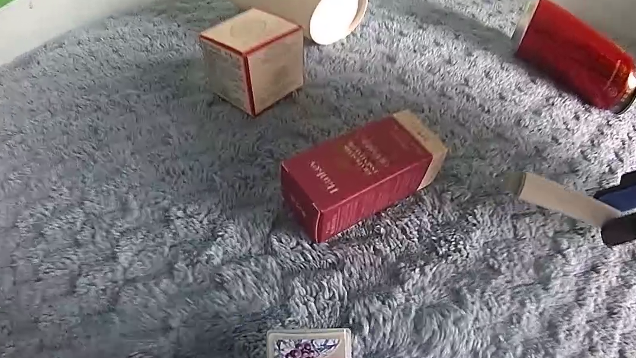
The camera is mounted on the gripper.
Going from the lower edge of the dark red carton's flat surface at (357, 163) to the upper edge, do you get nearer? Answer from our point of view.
no
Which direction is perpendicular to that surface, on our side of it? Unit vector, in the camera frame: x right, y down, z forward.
(0.03, -0.56, -0.83)
